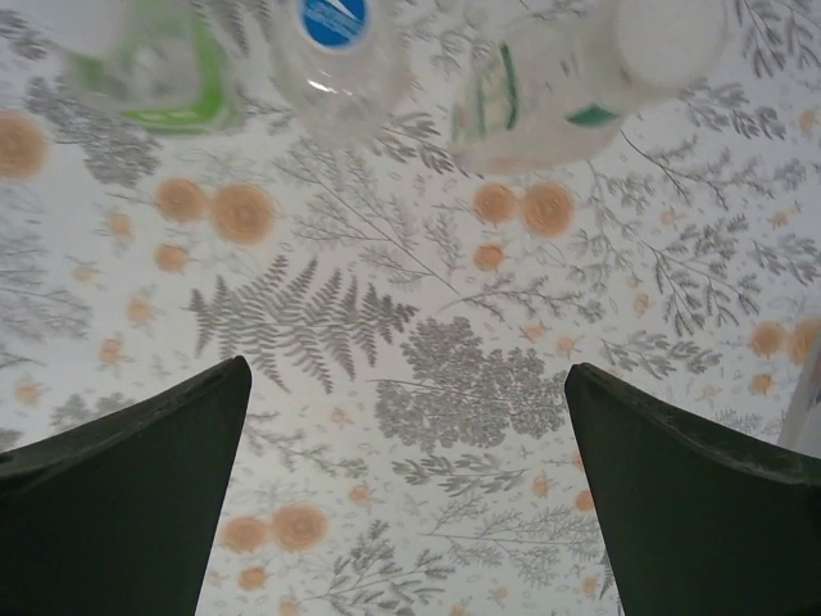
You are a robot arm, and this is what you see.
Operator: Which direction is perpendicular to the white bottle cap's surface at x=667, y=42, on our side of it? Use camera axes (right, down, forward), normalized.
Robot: x=-0.02, y=0.17, z=-0.99
